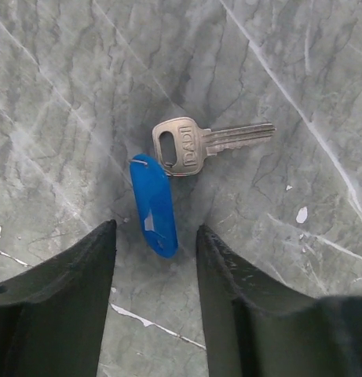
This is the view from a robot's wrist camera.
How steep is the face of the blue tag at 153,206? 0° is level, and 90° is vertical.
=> 50 deg
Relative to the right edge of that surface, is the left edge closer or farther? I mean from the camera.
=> Farther
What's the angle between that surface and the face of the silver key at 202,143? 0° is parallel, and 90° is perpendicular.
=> 56 deg
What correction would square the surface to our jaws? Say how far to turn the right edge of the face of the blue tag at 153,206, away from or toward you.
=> Turn it away from me by 44 deg
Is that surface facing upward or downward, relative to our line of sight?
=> Downward
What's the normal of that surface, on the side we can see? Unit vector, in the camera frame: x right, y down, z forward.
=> (-0.68, 0.41, -0.61)
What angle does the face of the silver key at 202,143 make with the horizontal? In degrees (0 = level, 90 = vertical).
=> 9 deg
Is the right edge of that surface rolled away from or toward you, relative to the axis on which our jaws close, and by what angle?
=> Away from me by 5 deg
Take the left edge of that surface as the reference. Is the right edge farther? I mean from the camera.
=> Yes
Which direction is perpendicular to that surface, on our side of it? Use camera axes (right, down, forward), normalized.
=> (0.12, 0.09, -0.99)
